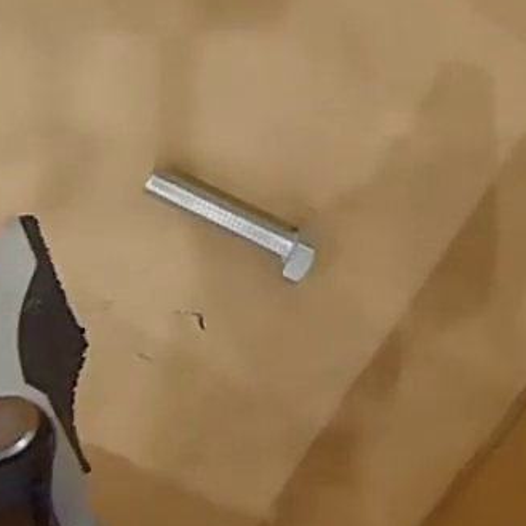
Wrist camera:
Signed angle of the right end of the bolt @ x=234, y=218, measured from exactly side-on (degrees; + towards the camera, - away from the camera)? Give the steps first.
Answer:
Ends: right x=316, y=260; left x=149, y=175
Axis, left to right (right, down, forward): [0.89, 0.46, -0.02]
Result: 4
